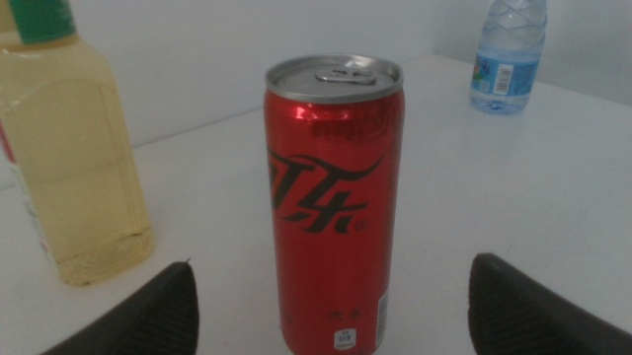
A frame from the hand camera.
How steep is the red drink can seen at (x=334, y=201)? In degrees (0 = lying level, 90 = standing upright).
87 deg

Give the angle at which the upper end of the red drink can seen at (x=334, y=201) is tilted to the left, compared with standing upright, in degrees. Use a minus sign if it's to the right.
0

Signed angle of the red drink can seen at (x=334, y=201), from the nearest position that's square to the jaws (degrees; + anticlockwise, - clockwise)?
-1

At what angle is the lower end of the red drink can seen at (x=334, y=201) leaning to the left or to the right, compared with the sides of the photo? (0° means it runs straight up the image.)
0 deg

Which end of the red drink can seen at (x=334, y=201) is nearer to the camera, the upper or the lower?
upper

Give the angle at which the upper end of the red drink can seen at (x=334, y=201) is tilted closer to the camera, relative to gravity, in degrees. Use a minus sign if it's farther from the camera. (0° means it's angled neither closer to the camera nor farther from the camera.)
-3

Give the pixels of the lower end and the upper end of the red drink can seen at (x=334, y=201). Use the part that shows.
(x=334, y=354) and (x=334, y=54)

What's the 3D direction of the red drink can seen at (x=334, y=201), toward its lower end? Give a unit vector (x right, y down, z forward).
(0.02, 0.87, 0.50)

